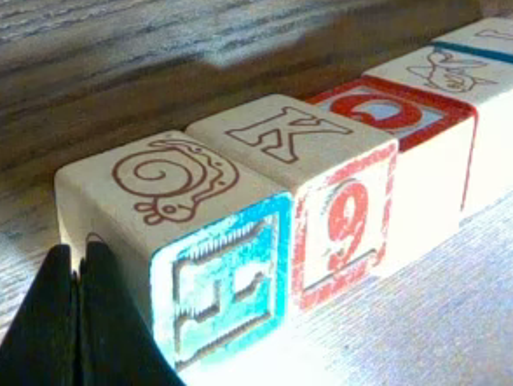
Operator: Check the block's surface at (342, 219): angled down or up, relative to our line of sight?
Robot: down
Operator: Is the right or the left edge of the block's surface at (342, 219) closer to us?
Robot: left
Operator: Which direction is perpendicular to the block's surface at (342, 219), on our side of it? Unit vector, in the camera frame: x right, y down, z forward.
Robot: [0.73, 0.33, -0.60]
